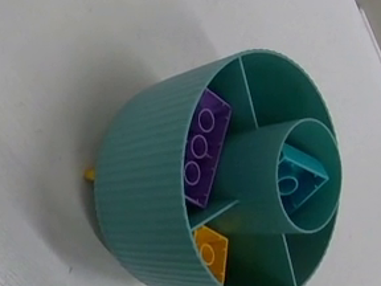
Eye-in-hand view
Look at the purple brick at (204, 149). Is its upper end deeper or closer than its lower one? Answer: deeper
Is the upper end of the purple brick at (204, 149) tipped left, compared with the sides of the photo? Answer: no
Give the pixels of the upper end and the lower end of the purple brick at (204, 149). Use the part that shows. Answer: (217, 90) and (192, 206)
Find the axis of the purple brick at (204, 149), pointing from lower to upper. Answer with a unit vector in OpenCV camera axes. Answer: (0.17, -0.91, 0.38)
